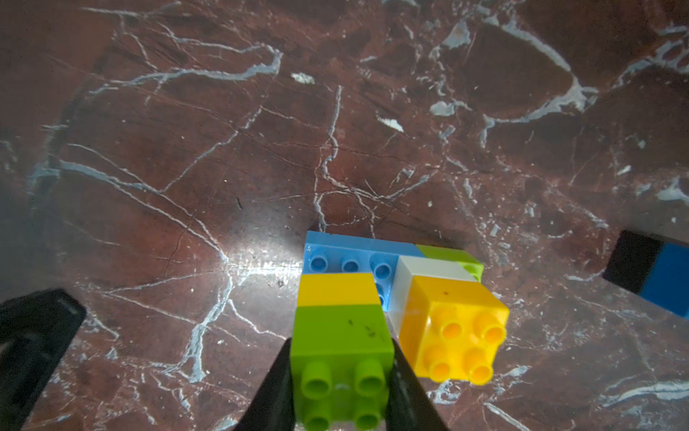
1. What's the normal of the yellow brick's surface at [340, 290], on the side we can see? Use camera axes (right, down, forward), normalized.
(-0.01, -0.92, -0.39)
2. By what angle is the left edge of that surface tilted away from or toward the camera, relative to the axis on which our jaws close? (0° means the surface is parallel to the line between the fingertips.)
1° away from the camera
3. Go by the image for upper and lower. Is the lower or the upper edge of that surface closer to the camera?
The lower edge
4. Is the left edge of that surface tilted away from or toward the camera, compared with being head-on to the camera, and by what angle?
1° away from the camera
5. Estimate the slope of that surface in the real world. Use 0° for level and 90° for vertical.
82°
